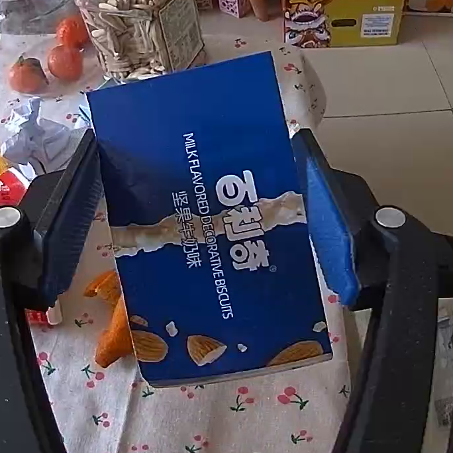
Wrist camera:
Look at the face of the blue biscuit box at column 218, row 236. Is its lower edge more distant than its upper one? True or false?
true
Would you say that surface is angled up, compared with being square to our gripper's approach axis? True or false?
true
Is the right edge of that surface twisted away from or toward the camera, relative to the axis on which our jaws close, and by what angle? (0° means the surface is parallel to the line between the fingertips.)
8° toward
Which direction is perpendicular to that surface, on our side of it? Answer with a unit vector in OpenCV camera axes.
x=-0.07, y=0.13, z=-0.99
